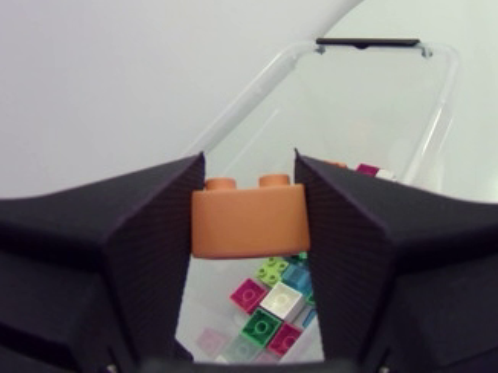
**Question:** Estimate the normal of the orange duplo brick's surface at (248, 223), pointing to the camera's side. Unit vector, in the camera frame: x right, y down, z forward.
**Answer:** x=-0.05, y=0.00, z=-1.00

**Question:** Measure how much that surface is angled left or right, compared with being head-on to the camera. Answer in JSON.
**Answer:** {"direction": "left", "degrees": 3}

